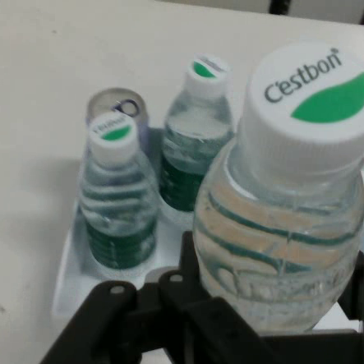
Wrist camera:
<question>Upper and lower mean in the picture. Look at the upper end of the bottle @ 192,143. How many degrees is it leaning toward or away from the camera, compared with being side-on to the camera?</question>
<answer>toward by 43 degrees</answer>
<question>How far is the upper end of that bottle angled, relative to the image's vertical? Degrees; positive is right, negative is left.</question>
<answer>16</answer>
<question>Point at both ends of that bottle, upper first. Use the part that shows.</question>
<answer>216,57 and 169,225</answer>
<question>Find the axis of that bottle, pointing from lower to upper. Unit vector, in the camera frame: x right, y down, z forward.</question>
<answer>x=0.19, y=-0.66, z=-0.72</answer>
